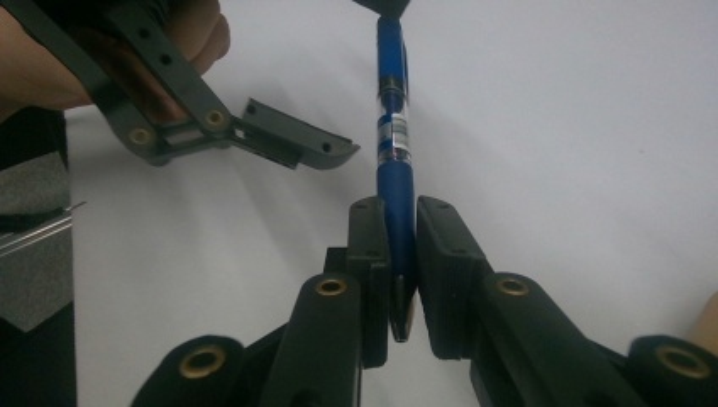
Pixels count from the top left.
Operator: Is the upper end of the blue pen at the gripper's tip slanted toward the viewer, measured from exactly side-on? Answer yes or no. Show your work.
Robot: Ends: upper (388, 16); lower (406, 341)
Axis, lower to upper (right, down, forward): (0.00, -0.87, 0.49)
Result: no
